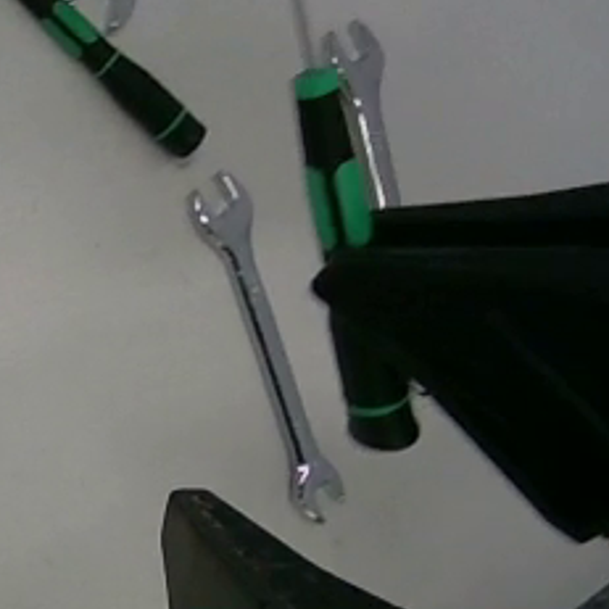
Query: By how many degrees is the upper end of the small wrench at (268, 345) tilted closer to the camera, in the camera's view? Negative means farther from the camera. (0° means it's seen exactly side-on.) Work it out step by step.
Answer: Ends: upper (209, 175); lower (327, 518)
Axis, lower to upper (right, down, forward): [-0.32, -0.94, -0.07]
Result: 6
